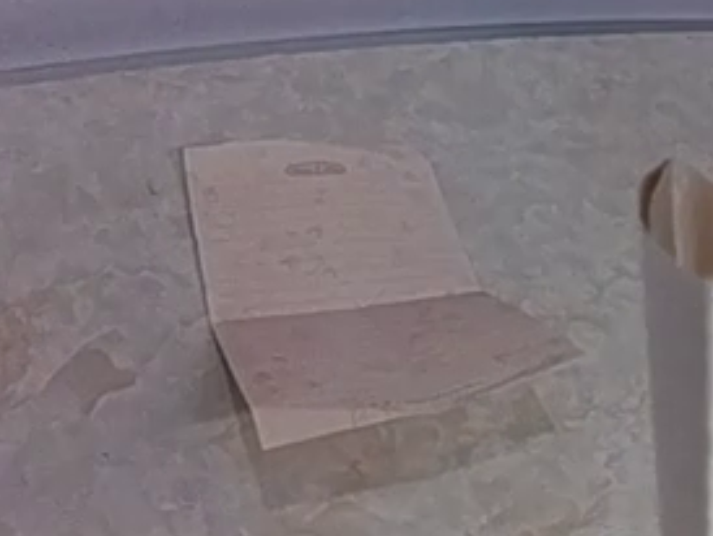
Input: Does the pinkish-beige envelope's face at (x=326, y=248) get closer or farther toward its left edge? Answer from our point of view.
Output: closer
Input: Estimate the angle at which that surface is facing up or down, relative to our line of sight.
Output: up by 40°
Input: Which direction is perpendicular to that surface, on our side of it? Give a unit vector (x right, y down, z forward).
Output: [0.19, -0.62, -0.76]
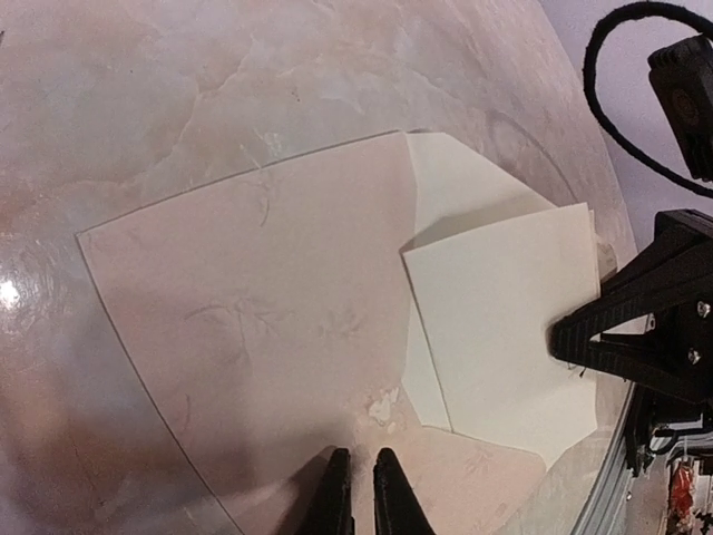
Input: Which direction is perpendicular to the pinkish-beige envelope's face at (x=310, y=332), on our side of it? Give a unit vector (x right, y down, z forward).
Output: [0.62, -0.18, -0.76]
